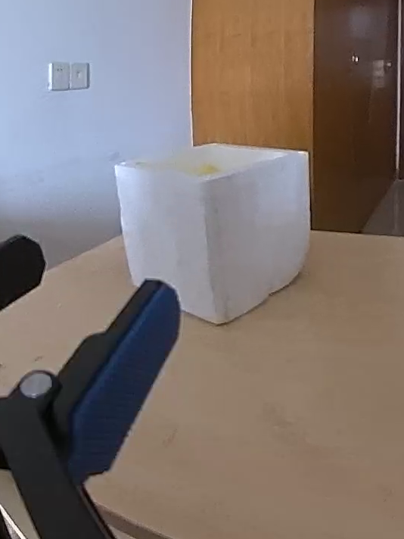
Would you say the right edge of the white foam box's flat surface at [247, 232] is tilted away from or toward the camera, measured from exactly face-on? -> away
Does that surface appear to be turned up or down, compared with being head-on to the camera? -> down
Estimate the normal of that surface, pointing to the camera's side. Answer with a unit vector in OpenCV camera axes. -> (0.68, 0.23, -0.70)
